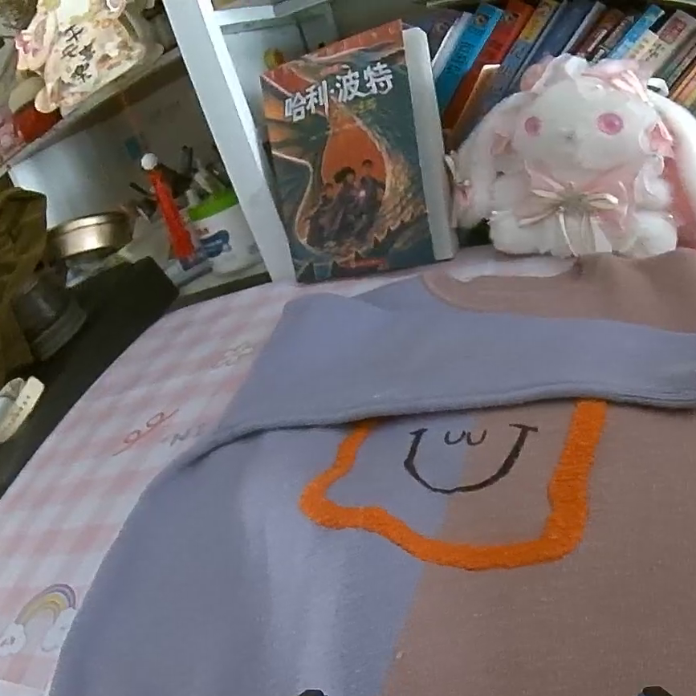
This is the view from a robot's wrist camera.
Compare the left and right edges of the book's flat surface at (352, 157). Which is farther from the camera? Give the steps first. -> Normal (right, down, forward): (-0.61, 0.30, -0.74)
Result: The left edge
